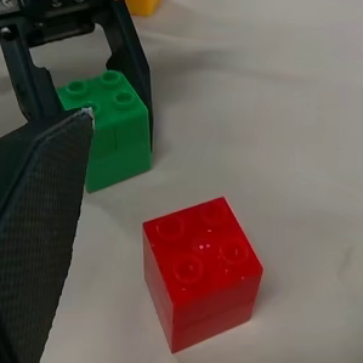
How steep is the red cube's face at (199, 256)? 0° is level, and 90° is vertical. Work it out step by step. Normal (right, down, forward): x=0.03, y=-0.55, z=-0.83
Up: x=0.04, y=-0.61, z=-0.79
Result: 4 degrees
